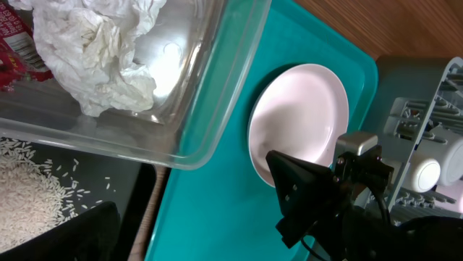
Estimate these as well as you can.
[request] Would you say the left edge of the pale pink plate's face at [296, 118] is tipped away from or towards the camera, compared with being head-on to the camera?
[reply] Towards.
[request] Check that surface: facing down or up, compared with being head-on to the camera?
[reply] Down.
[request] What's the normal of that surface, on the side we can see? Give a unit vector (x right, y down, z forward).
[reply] [0.43, 0.27, -0.86]
